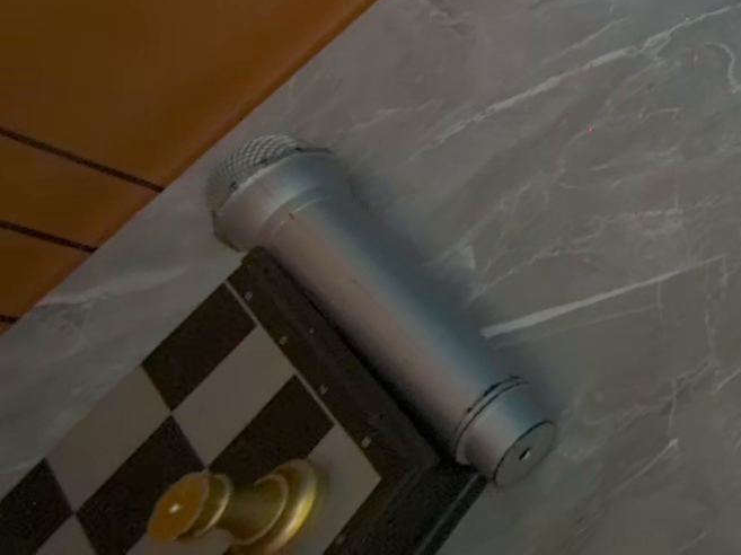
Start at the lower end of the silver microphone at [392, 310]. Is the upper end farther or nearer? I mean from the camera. Farther.
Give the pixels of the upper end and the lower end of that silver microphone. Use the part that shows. [238, 147] and [537, 464]
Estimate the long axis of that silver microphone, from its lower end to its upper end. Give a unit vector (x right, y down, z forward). [-0.49, -0.57, 0.66]
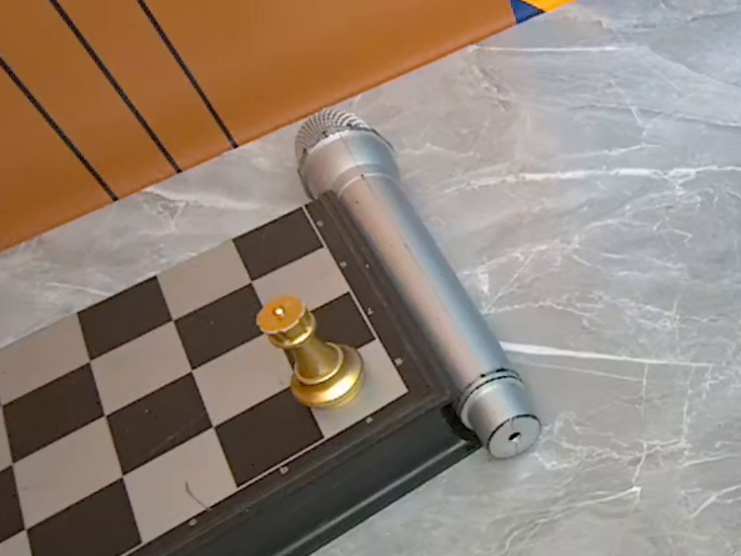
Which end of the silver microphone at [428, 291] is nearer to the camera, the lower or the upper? Lower.
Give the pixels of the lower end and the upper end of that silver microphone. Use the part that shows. [527, 450] and [318, 112]
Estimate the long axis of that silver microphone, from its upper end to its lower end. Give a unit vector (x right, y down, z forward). [0.32, 0.60, -0.73]
